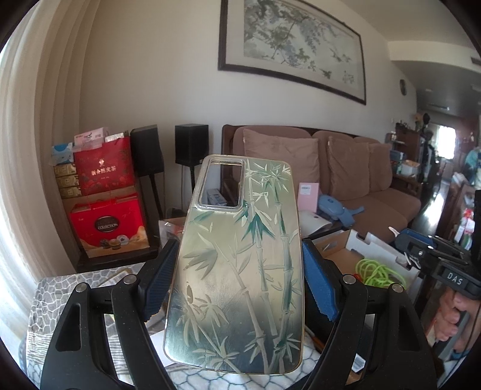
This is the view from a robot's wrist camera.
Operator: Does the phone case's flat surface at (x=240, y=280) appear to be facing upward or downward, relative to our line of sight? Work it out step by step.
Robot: Normal (right, down, forward): [0.03, -0.67, -0.74]
Result: Up
